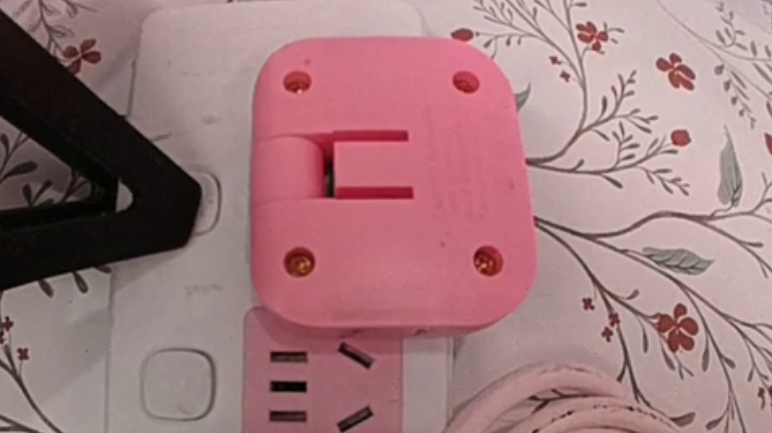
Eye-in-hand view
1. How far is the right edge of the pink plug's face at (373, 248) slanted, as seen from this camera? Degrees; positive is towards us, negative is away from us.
-5
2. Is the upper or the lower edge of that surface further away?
the upper edge
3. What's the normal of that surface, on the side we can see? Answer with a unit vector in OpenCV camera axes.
[0.10, -0.34, -0.93]
